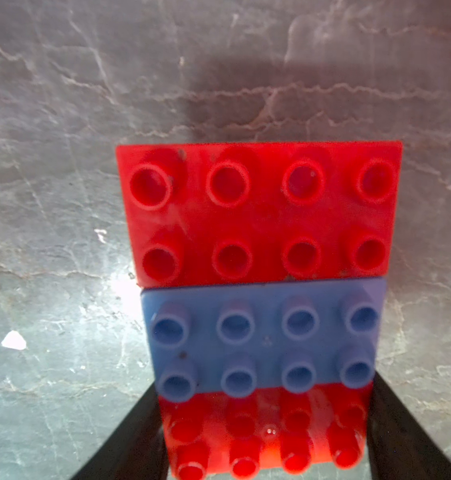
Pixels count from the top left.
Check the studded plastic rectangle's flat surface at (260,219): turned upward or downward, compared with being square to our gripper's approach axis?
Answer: upward
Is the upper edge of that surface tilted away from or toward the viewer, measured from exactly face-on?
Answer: toward the viewer
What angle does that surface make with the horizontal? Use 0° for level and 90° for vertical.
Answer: 1°
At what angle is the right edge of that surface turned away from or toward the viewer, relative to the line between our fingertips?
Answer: away from the viewer by 6°
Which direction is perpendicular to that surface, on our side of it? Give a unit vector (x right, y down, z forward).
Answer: (-0.06, 0.32, -0.95)
